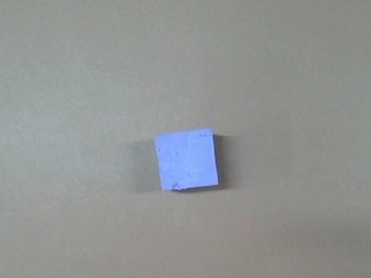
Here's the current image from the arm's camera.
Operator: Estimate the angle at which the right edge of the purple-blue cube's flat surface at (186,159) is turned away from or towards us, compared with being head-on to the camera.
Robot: 2° towards
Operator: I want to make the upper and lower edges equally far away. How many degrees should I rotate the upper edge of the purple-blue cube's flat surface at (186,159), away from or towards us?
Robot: Turn it 2° towards us
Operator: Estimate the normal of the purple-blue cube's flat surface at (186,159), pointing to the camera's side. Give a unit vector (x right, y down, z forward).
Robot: (-0.04, -0.07, -1.00)
